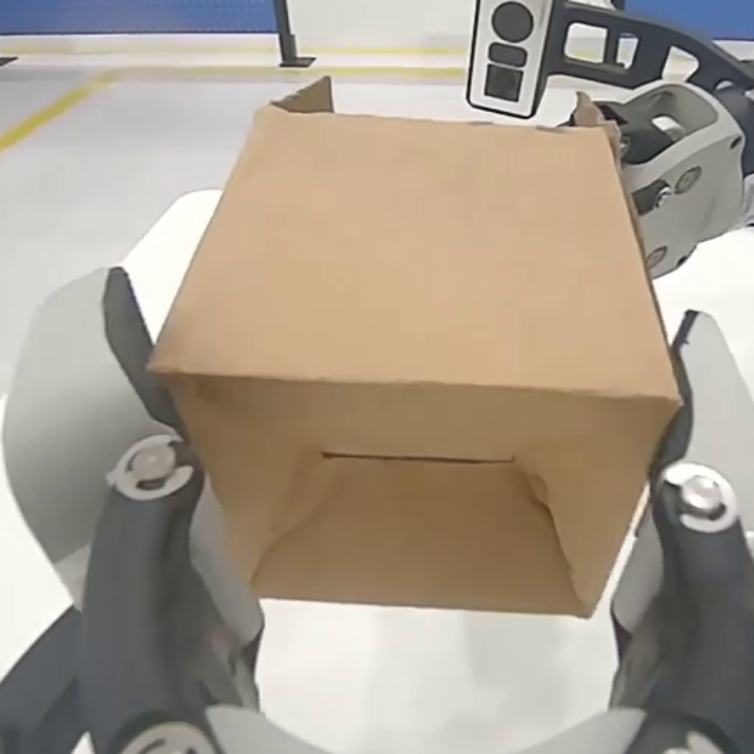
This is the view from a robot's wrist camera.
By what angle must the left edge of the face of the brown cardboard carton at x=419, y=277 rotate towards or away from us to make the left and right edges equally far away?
0 degrees.
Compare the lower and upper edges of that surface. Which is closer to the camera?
Lower.
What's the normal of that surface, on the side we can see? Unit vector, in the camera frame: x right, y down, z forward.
x=-0.05, y=-0.62, z=-0.78
